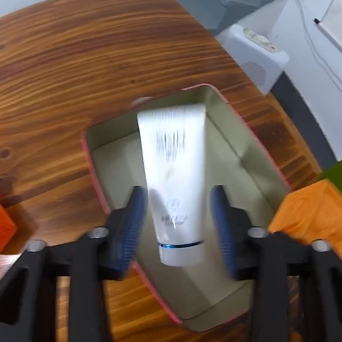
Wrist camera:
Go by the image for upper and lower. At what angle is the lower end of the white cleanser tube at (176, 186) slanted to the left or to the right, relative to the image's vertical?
To the right by 4 degrees
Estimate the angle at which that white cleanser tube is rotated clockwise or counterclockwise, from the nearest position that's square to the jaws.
Counterclockwise by 4 degrees
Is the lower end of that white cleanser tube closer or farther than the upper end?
Farther
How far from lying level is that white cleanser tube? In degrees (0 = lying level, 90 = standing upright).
34 degrees
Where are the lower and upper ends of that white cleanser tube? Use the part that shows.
(182, 266) and (170, 106)
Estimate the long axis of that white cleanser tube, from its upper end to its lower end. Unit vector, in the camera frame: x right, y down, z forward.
x=0.07, y=0.97, z=0.24
